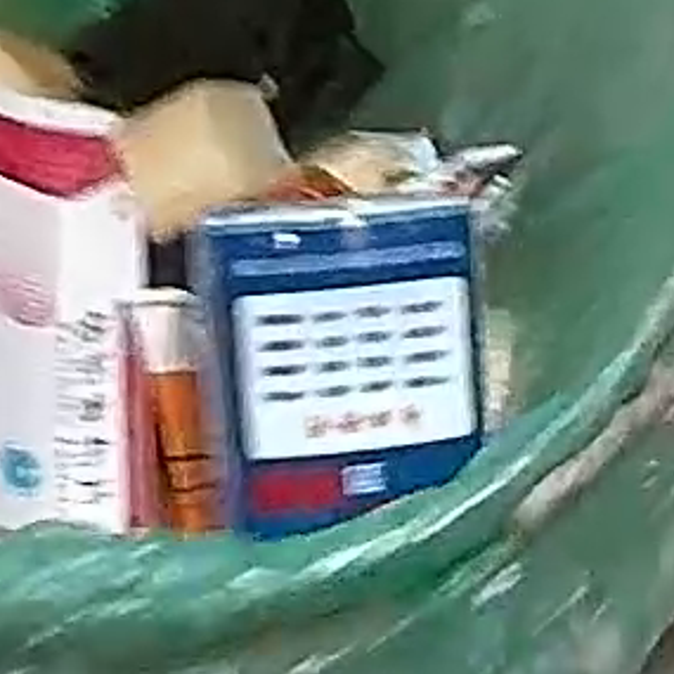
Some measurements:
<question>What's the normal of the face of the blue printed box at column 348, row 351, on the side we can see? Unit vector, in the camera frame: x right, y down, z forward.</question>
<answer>[0.21, -0.04, -0.98]</answer>
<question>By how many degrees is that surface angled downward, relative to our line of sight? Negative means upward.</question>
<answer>-2</answer>
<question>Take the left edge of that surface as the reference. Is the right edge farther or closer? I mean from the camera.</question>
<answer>Farther.</answer>
